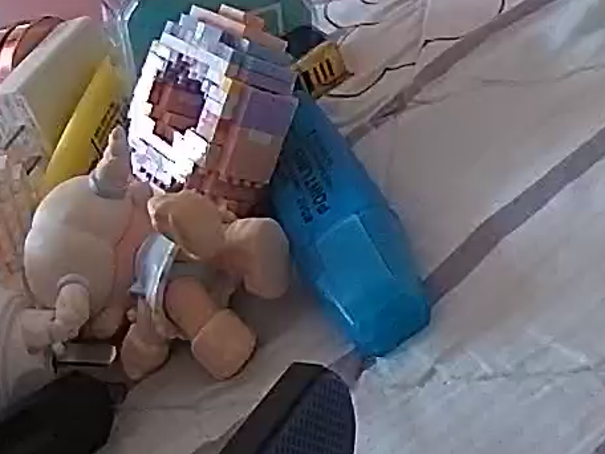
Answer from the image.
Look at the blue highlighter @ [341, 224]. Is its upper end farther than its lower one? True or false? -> True.
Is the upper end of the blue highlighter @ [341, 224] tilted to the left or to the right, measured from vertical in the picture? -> To the left.
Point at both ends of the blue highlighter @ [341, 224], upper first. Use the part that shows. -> [289, 98] and [400, 346]
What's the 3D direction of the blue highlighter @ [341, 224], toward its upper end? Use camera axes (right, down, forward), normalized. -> (-0.22, -0.57, 0.79)
